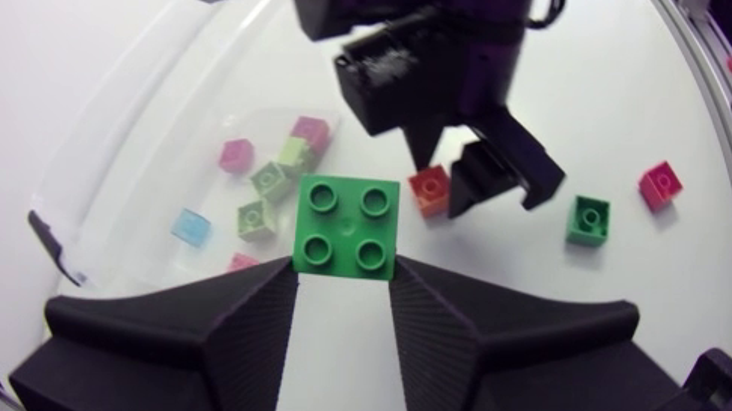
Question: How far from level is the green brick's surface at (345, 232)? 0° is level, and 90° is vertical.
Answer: 25°

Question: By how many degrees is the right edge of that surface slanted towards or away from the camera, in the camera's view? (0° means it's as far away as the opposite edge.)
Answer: 4° towards

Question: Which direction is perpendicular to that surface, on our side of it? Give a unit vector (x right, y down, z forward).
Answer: [0.00, -0.15, -0.99]

